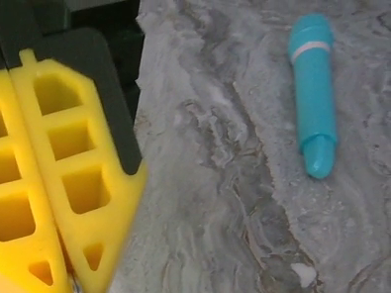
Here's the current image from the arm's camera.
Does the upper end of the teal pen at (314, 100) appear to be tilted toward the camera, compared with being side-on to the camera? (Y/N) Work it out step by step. Ends: upper (306, 15); lower (321, 178)
Axis, lower to upper (right, down, forward): (0.05, -0.72, 0.69)
Result: N
